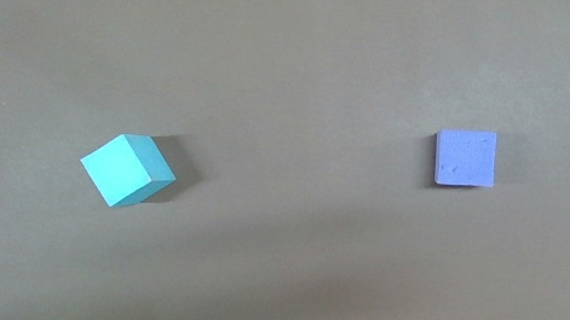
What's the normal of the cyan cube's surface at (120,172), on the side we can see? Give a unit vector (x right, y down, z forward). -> (-0.23, -0.01, -0.97)
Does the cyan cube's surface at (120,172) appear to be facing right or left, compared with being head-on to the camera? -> Left.
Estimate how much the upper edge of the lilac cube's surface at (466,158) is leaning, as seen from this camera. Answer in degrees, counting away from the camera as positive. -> 0
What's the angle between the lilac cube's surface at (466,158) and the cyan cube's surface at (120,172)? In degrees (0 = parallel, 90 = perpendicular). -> 1°.
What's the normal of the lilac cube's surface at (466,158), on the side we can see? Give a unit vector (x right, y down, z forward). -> (-0.24, 0.00, -0.97)
